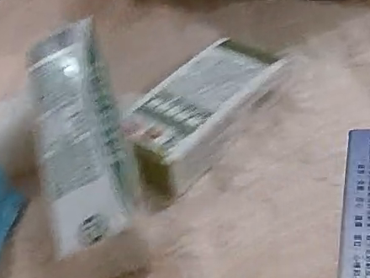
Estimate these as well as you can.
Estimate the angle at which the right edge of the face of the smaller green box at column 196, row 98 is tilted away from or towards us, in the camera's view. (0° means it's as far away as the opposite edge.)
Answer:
Towards us by 5 degrees
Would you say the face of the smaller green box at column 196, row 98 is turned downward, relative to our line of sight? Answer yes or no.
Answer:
No
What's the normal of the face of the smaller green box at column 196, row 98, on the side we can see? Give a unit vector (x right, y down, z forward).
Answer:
[-0.08, -0.71, -0.70]
